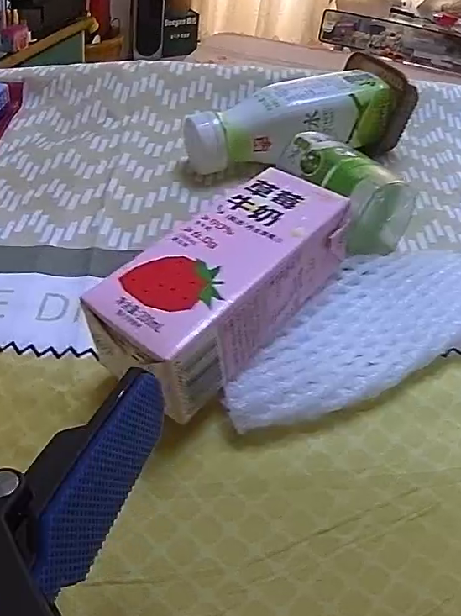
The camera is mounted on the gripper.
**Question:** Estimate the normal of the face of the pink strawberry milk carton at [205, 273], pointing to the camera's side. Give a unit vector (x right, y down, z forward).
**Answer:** (-0.03, -0.70, -0.71)

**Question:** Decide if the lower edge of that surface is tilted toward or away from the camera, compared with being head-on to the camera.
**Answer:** toward

